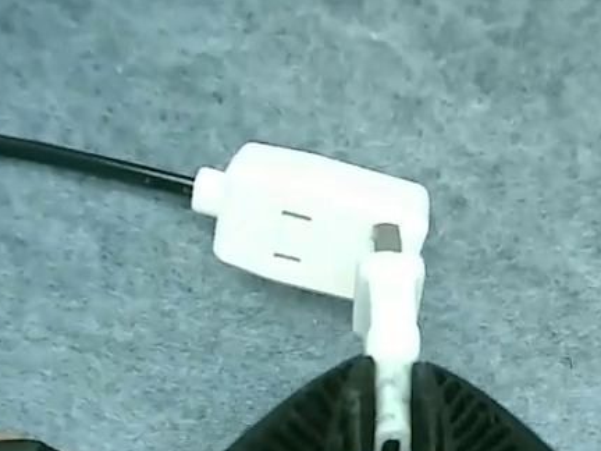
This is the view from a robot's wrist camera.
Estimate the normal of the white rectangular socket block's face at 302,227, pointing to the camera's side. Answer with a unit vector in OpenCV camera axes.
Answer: (-0.24, 0.42, -0.88)
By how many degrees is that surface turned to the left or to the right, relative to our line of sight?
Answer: 15° left.
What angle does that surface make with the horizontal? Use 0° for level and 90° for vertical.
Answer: 6°.
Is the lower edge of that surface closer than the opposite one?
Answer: No.
